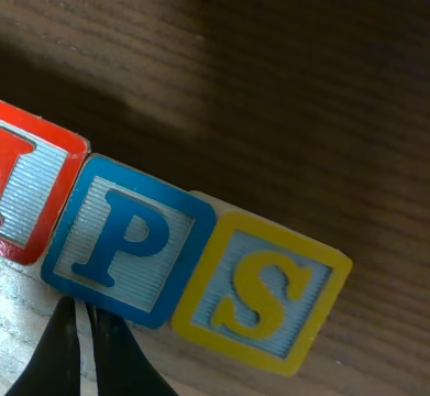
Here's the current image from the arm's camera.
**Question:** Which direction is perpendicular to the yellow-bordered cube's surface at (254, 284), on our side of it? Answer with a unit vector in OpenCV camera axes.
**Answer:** x=0.35, y=0.13, z=-0.93

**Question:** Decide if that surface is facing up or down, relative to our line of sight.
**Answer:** Down.

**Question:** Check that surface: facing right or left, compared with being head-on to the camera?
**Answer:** Right.

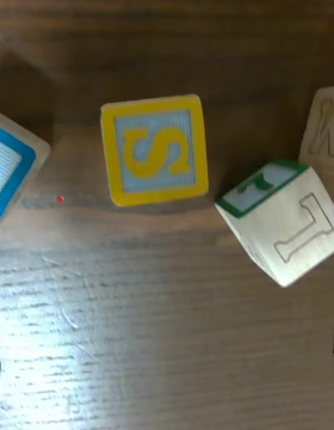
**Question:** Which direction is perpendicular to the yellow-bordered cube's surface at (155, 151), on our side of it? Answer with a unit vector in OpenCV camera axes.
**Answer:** x=0.15, y=0.22, z=-0.96

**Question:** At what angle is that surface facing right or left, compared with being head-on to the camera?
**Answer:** Right by 7°.

